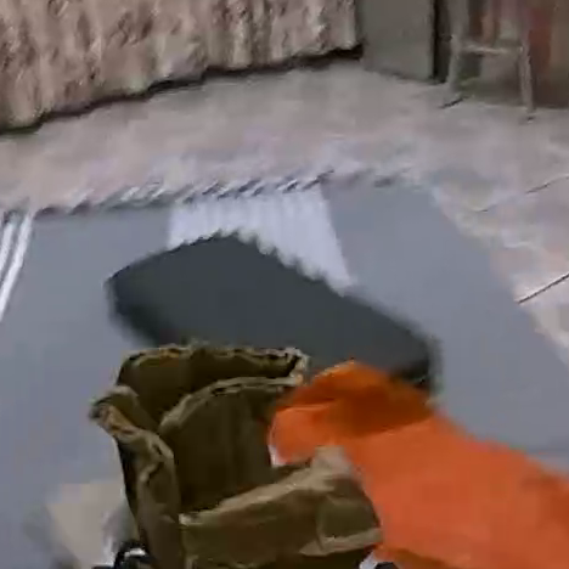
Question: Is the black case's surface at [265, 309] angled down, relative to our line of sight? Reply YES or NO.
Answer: NO

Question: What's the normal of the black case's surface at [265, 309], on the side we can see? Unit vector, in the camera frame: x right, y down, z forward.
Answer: [-0.06, -0.86, -0.50]

